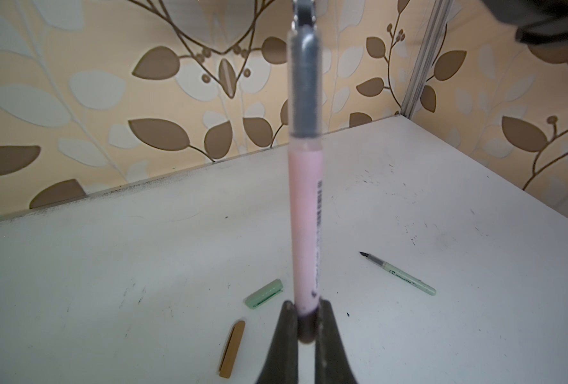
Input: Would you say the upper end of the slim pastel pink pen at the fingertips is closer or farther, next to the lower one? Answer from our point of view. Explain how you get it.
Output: Ends: upper (301, 0); lower (308, 342)
Axis, lower to upper (right, down, forward): [-0.06, -0.92, -0.40]
Result: Closer.
